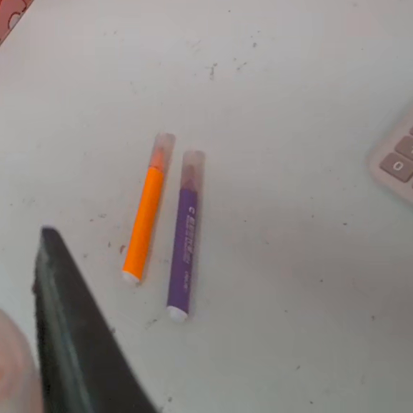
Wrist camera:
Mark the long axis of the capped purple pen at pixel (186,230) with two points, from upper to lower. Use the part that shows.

(194,150) and (177,319)

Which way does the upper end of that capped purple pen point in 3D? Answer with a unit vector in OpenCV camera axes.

x=0.14, y=-0.87, z=0.48

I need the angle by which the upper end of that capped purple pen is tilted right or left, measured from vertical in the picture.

6 deg right

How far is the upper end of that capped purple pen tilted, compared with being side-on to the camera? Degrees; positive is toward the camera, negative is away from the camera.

-26

